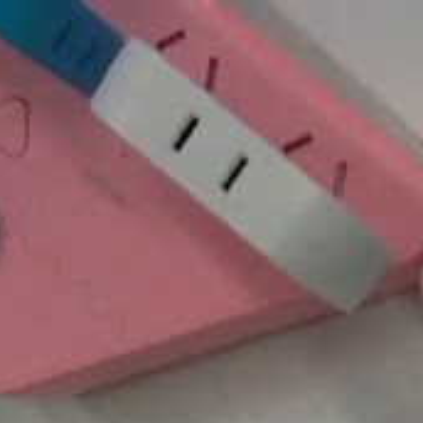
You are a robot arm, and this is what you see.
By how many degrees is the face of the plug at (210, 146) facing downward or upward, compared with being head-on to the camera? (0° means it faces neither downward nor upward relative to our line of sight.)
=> 7 deg upward.
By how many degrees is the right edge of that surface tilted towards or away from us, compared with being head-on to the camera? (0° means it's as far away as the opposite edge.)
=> 16 deg towards us.
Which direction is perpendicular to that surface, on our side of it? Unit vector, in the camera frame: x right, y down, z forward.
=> x=-0.27, y=-0.07, z=-0.96
